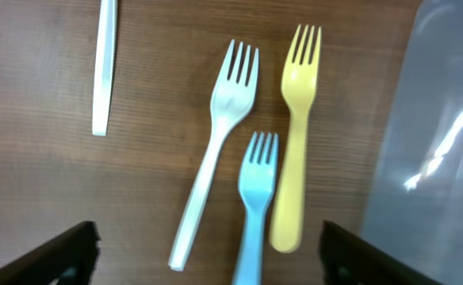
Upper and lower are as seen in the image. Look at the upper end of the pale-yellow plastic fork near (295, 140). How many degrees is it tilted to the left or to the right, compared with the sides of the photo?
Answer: To the right by 5 degrees.
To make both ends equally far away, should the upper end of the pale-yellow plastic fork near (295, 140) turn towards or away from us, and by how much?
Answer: Turn it away from us by 4 degrees.
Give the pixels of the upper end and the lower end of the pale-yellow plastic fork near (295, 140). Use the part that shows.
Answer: (305, 25) and (285, 252)
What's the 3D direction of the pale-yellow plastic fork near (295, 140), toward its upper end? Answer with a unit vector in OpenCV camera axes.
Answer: x=0.06, y=-0.99, z=-0.09
